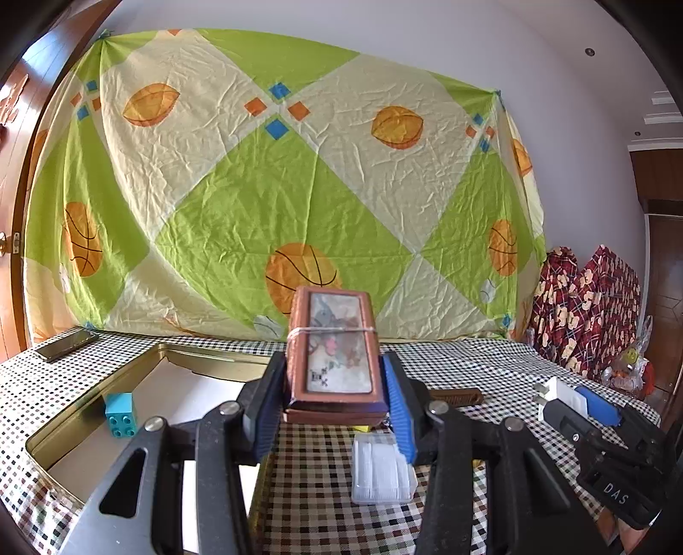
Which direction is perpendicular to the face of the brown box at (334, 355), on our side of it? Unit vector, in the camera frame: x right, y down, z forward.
(0.14, -0.77, -0.63)

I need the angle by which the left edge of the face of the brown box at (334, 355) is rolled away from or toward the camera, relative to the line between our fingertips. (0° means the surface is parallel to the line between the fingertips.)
6 degrees toward

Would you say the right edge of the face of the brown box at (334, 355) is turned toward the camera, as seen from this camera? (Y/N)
N

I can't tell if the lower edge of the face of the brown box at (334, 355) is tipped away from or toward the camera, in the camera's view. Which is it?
toward

